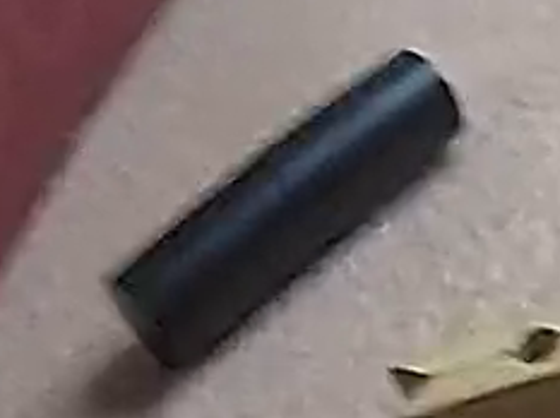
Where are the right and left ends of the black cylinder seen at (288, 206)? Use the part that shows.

(448, 87) and (134, 333)

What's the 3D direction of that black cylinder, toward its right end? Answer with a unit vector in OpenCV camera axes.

x=0.76, y=-0.59, z=0.28

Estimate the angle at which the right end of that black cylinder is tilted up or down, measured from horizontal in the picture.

up by 38°

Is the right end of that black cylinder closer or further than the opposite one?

further

